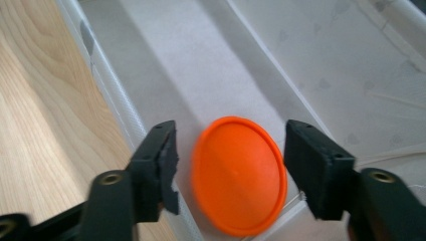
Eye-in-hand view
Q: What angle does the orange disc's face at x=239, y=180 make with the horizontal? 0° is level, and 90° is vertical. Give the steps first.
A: Normal (right, down, forward): x=0.20, y=-0.34, z=-0.92
Up: x=0.19, y=-0.34, z=-0.92
Result: 0 degrees.
